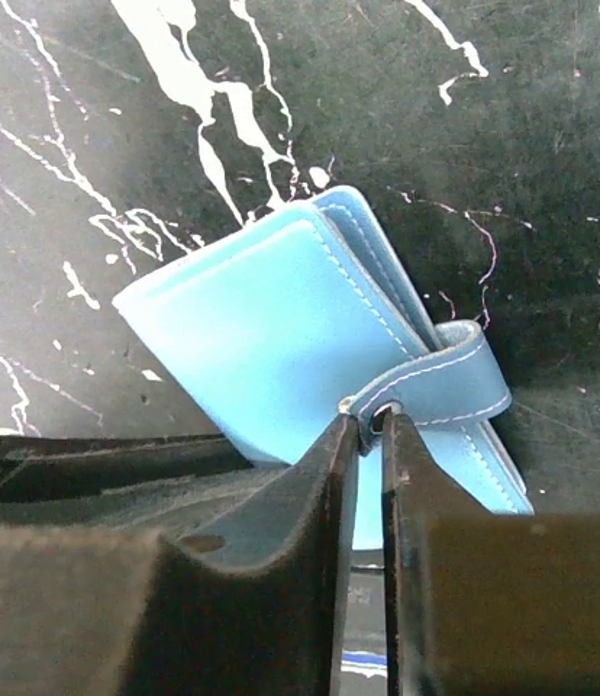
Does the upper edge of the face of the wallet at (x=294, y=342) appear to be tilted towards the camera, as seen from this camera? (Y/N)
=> Y
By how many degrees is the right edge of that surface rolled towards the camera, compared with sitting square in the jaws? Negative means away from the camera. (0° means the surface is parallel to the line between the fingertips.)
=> 13
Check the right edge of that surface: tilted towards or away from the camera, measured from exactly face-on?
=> Towards
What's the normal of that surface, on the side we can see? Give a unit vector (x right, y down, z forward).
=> (-0.32, 0.64, -0.69)
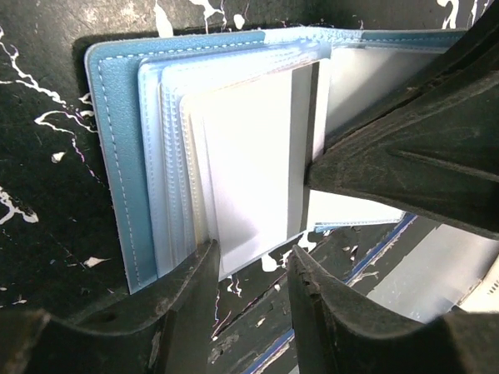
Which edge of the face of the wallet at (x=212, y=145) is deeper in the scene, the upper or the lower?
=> Lower
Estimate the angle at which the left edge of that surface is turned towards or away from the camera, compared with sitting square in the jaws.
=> Towards by 32 deg
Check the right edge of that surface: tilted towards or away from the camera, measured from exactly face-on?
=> Away
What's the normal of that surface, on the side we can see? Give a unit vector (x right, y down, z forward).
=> (0.52, 0.43, -0.74)
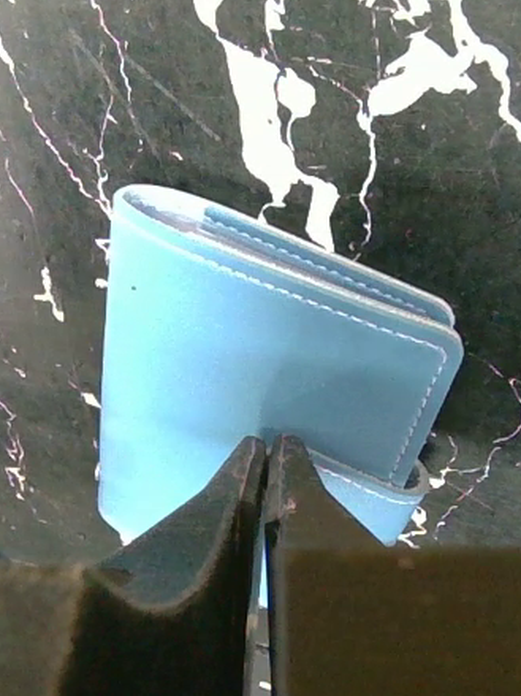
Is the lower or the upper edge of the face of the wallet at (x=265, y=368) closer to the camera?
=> Upper
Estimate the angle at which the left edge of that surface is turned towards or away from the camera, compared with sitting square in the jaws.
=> Away by 20 deg
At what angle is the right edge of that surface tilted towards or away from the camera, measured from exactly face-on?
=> Towards by 26 deg
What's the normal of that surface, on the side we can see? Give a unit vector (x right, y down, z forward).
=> (-0.37, 0.50, -0.78)
